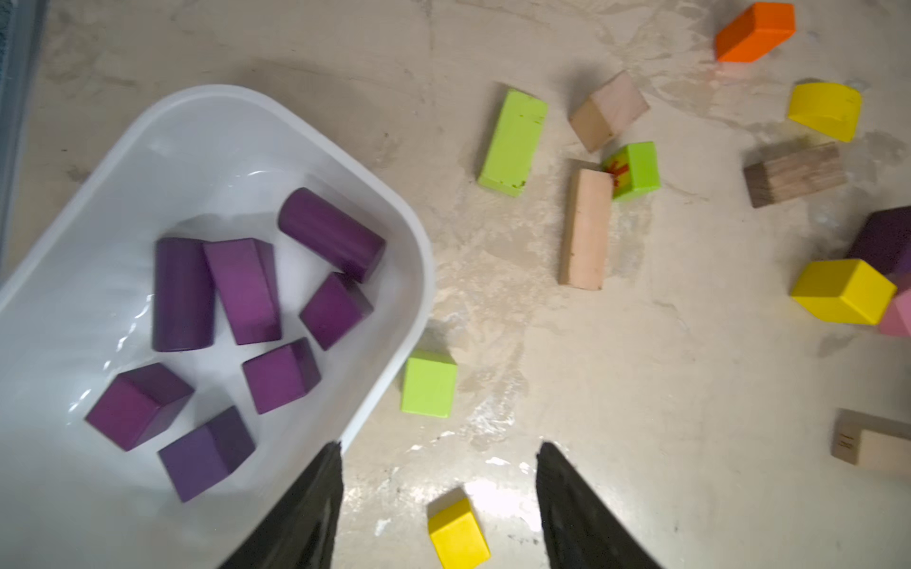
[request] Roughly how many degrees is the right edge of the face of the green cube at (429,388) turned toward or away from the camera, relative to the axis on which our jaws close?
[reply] 4 degrees away from the camera.
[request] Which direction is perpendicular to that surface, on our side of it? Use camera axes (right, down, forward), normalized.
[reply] x=0.12, y=-0.05, z=-0.99
